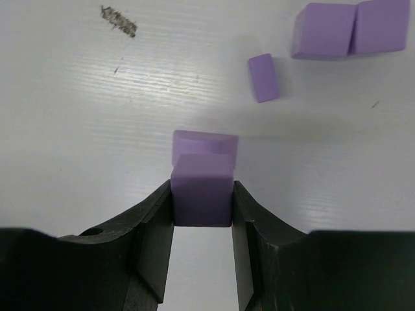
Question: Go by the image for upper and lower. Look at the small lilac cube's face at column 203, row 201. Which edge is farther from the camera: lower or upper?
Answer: lower

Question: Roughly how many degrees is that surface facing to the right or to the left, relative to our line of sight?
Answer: left by 3 deg

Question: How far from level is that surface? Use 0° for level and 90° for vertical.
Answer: 5 deg

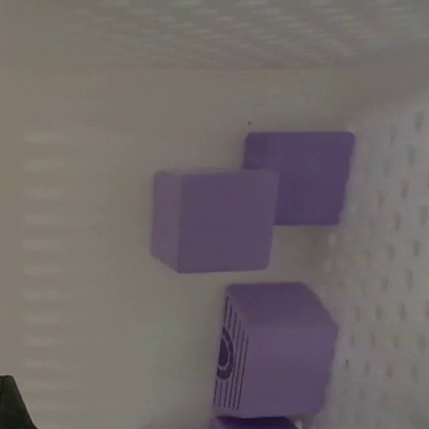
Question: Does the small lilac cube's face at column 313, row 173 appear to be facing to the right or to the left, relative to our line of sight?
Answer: right

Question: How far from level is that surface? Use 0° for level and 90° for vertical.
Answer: 42 deg

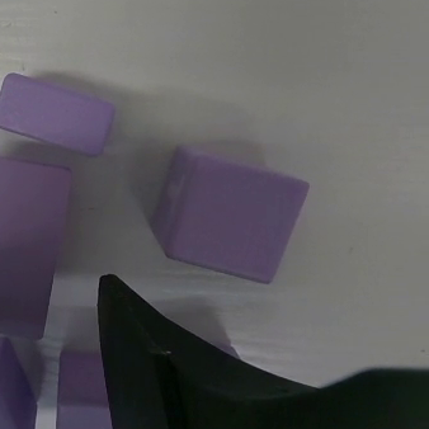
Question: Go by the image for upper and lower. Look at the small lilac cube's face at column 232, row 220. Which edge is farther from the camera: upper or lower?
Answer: lower

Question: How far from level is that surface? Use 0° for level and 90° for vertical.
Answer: 5 deg

